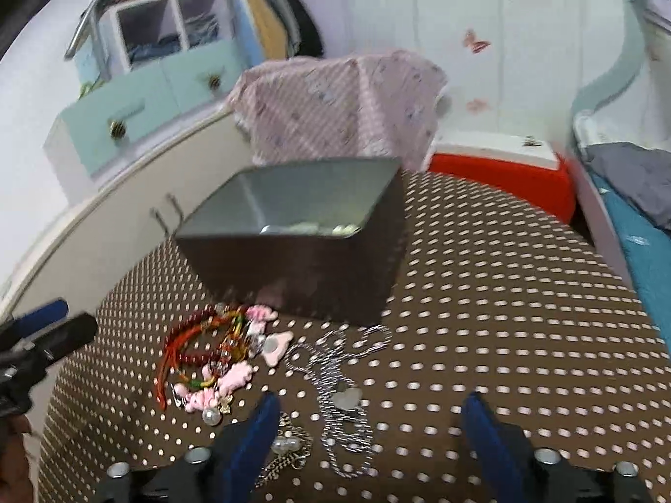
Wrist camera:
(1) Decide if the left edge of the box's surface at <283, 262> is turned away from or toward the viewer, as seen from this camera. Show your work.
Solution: Normal (right, down, forward): x=-0.36, y=0.63, z=-0.69
Result: away
